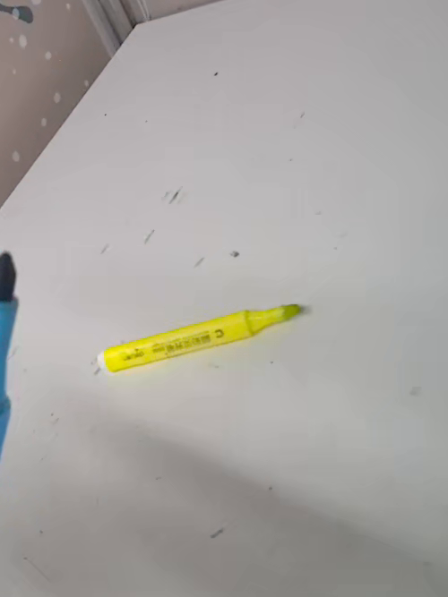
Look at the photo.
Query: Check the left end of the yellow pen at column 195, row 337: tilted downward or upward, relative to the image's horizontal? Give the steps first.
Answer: Ends: left column 100, row 363; right column 302, row 309
Result: Down
